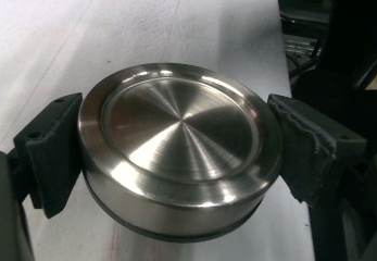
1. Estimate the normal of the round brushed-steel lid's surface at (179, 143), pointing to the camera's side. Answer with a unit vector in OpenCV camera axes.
(0.16, -0.62, -0.77)
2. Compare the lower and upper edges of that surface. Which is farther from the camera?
upper
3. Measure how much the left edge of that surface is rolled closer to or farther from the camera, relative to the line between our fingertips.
4 degrees closer
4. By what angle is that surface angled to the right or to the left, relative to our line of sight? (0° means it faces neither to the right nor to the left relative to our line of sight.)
10 degrees right
